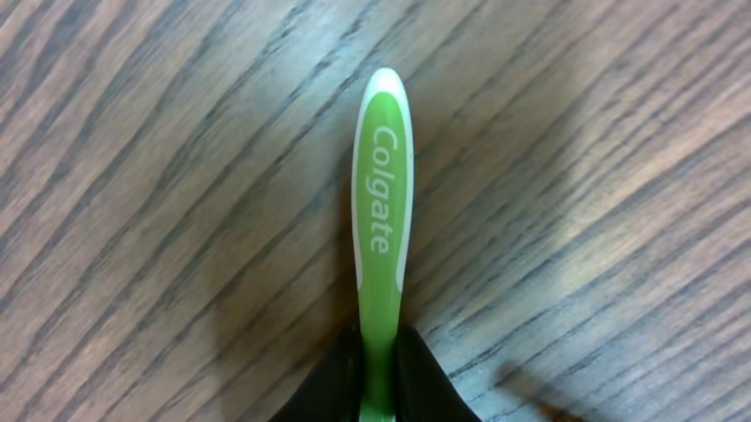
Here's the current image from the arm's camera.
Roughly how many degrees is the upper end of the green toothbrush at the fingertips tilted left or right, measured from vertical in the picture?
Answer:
right by 1°
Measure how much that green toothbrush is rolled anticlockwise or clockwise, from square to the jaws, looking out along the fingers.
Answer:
0°
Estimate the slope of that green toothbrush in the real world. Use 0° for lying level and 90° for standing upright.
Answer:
3°
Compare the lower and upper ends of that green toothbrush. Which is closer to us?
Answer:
the upper end
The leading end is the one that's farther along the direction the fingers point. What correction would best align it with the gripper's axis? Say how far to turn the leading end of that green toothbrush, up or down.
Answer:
turn it down by 73°
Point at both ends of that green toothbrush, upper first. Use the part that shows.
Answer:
(x=384, y=68) and (x=377, y=421)
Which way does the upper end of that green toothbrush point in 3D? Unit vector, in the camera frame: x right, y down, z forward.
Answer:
(0.01, -0.99, -0.14)
